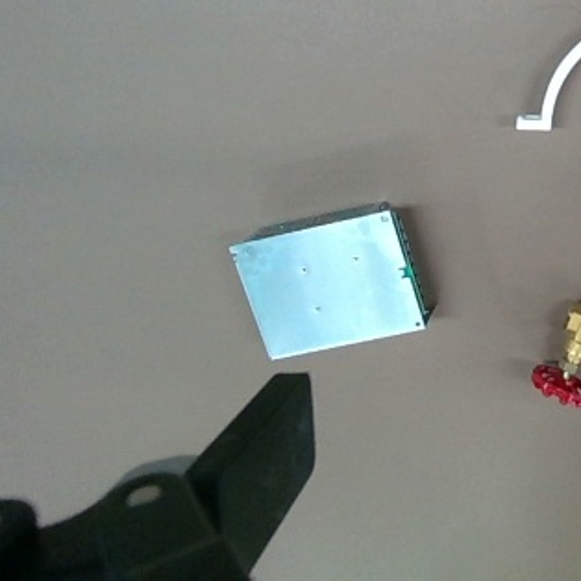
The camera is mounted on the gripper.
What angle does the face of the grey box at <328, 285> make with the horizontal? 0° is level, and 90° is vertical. 1°
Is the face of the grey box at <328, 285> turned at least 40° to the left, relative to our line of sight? no
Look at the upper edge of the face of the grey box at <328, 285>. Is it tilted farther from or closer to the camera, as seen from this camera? closer
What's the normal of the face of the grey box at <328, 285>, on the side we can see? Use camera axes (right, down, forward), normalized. x=-0.36, y=0.38, z=-0.85
